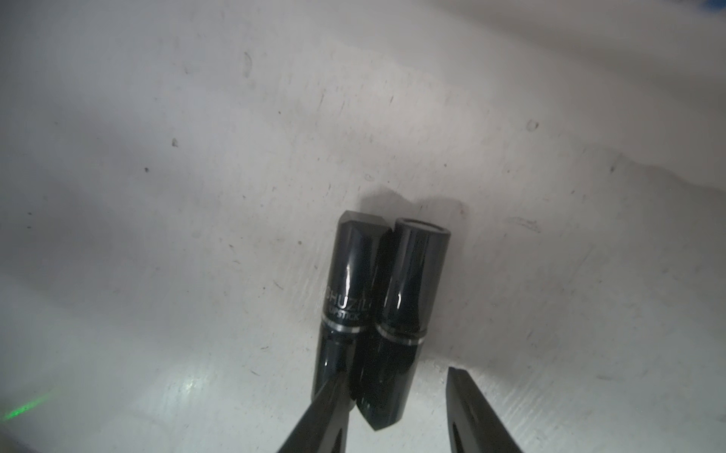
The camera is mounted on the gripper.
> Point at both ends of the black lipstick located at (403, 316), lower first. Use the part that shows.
(373, 428) and (428, 223)
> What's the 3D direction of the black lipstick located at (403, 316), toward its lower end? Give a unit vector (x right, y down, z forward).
(-0.24, 0.96, 0.15)
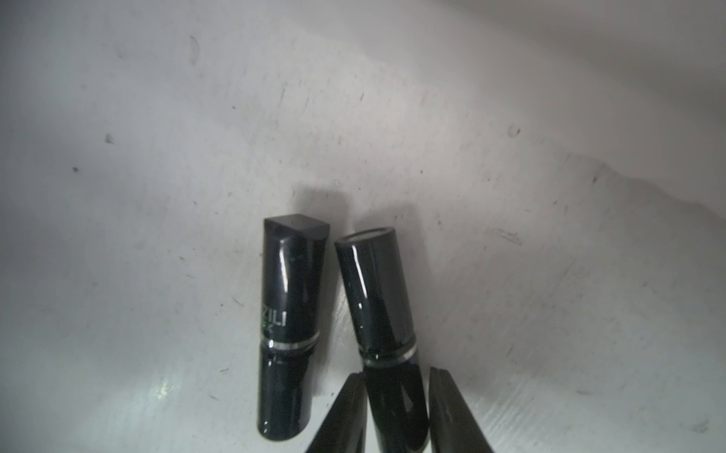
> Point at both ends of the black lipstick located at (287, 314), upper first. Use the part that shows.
(293, 213) and (280, 440)
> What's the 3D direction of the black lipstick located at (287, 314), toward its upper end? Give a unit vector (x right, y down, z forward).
(0.13, -0.97, -0.22)
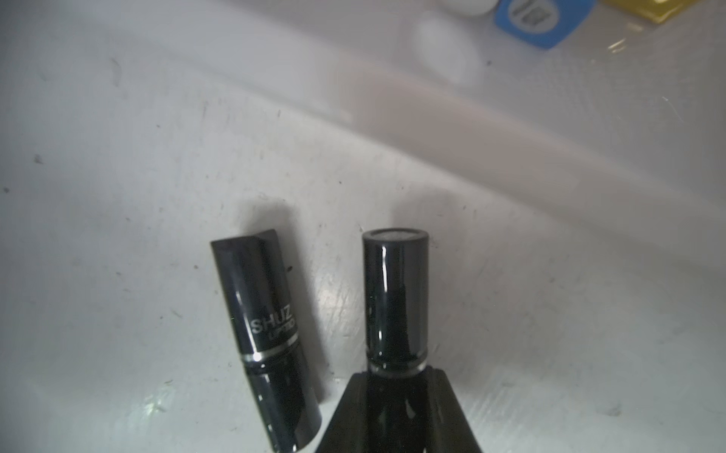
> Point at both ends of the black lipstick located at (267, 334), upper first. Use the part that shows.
(240, 235) and (298, 449)
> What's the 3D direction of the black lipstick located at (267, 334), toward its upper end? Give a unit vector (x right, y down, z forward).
(-0.21, -0.97, -0.10)
